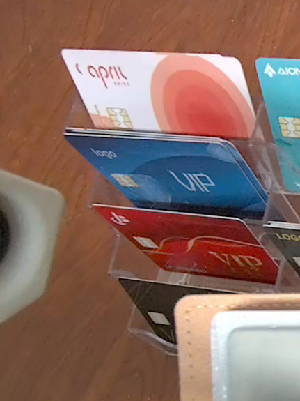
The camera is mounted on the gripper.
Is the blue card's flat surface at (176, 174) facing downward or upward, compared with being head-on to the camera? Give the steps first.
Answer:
Normal (right, down, forward): (-0.47, 0.75, -0.46)
Result: Downward
